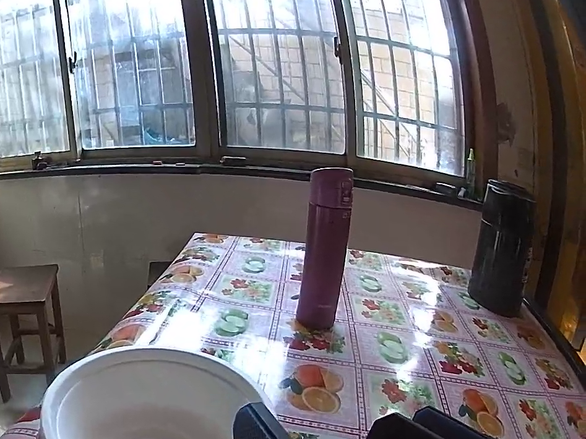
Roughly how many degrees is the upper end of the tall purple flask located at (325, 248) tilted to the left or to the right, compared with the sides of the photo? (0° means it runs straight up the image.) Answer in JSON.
{"direction": "right", "degrees": 7}
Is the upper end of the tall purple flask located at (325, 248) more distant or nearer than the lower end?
Nearer
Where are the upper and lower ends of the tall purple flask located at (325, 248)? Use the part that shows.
(331, 166) and (312, 329)
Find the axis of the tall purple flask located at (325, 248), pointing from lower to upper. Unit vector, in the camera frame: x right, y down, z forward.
(0.09, -0.97, -0.24)
